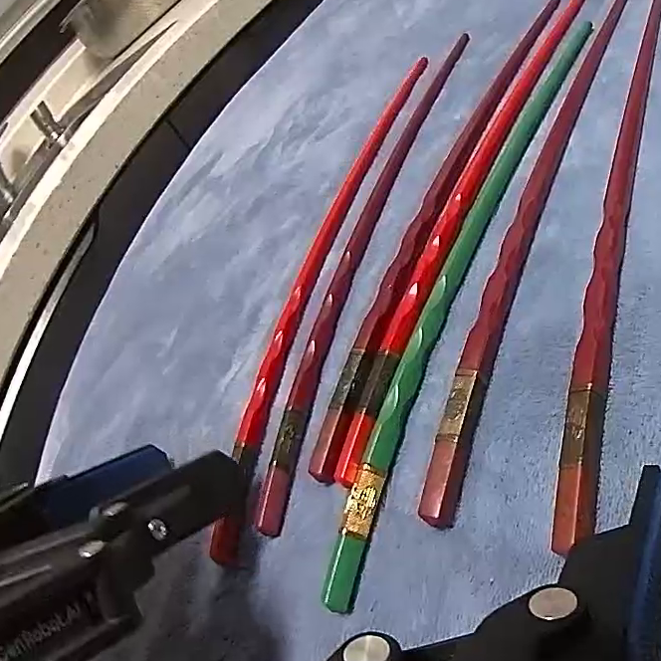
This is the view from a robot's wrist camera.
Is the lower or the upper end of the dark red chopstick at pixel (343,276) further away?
upper
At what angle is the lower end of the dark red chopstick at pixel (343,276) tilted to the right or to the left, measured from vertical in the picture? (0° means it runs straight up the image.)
left by 22 degrees
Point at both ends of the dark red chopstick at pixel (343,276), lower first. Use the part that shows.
(266,535) and (466,34)
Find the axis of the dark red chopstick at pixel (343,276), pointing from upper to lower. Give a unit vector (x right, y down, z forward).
(-0.33, 0.85, -0.42)
